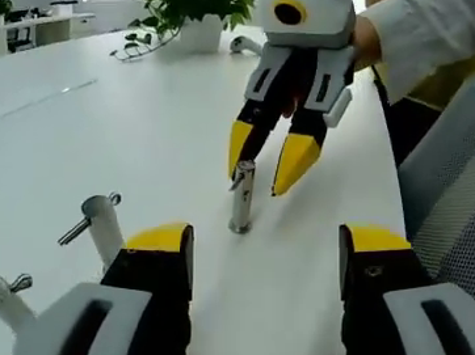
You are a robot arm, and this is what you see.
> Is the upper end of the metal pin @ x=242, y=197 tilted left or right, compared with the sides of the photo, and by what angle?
right by 4 deg
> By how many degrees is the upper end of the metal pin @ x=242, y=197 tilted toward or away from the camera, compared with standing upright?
0 deg
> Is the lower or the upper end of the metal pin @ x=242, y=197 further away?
lower
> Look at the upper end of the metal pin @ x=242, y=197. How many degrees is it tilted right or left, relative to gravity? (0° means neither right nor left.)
left by 1 deg
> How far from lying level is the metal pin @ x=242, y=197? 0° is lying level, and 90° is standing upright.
89 deg
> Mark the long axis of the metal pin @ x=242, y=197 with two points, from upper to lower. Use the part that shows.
x=245, y=161 and x=239, y=233
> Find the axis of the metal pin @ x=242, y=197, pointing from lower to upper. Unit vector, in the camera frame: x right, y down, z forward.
(0.06, -0.81, -0.58)
